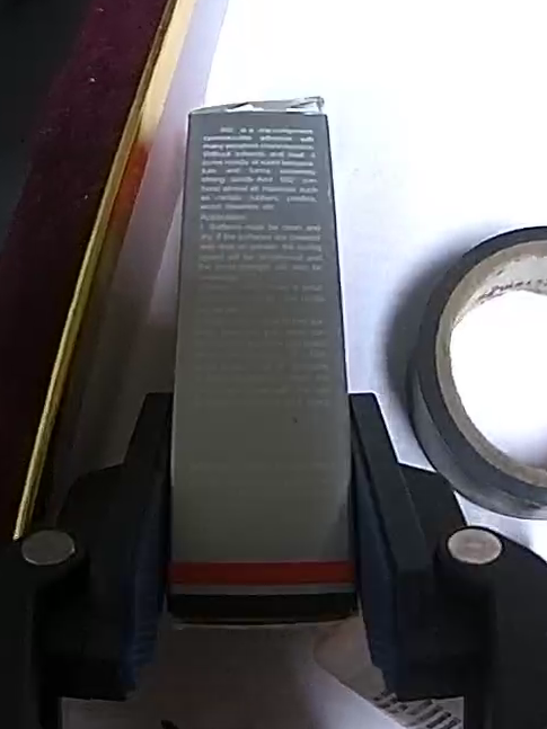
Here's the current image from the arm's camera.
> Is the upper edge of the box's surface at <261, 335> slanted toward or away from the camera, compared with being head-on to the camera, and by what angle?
22° away from the camera
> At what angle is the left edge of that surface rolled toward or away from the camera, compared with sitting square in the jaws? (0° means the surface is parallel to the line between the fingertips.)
1° toward the camera
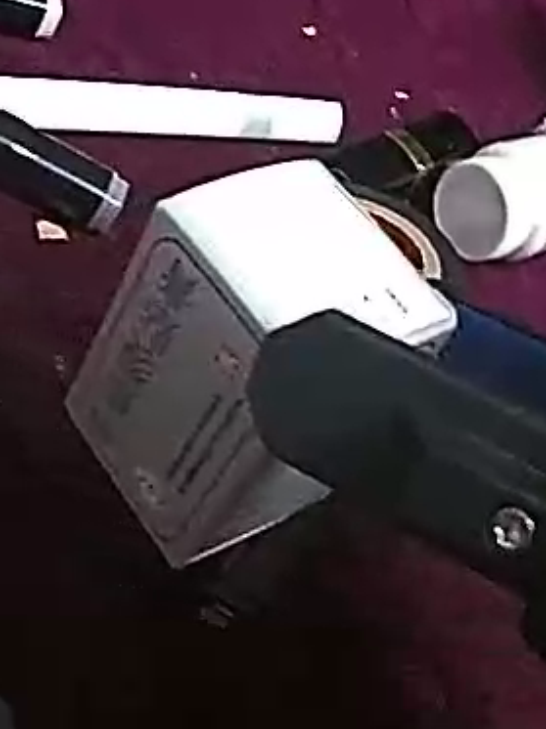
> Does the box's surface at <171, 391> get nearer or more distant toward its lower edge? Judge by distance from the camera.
more distant
